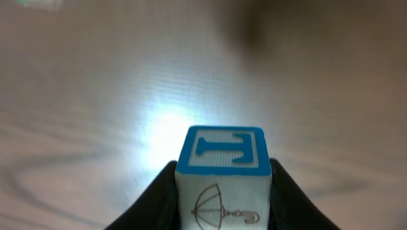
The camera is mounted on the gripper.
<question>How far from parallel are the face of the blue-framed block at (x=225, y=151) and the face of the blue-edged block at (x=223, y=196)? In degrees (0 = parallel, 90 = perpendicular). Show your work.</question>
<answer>Normal (right, down, forward): [-0.03, -0.86, -0.51]
Other normal: [-0.07, 0.37, -0.93]
Result: 81°</answer>
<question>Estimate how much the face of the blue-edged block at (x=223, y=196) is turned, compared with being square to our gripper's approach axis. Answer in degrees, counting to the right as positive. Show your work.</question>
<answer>Normal (right, down, forward): [-0.07, 0.37, -0.93]
Fingers: [0.06, -0.50, 0.86]
Result: 0</answer>
